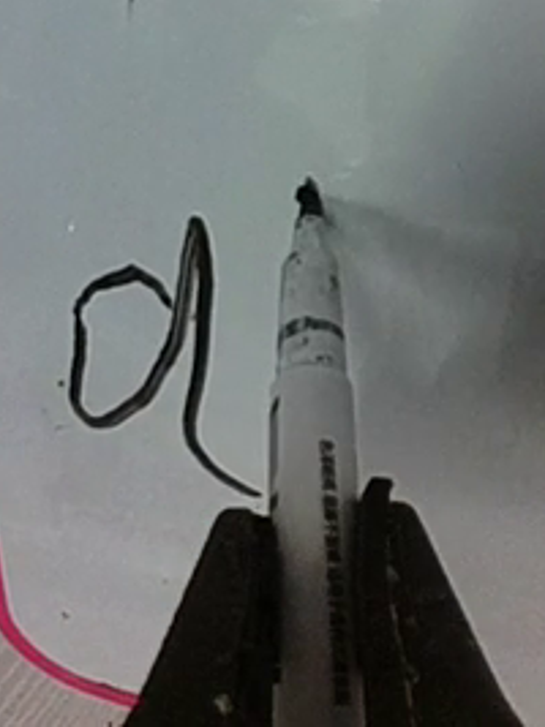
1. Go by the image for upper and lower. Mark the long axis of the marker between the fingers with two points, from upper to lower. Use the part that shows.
<308, 181> and <314, 726>
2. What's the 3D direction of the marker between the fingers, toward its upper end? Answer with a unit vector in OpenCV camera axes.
(0.02, -0.71, 0.70)
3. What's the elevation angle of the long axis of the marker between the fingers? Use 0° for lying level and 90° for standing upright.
27°
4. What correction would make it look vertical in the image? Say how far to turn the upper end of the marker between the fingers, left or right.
turn it 1° right
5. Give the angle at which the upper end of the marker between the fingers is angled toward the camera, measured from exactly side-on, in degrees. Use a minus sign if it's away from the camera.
-43
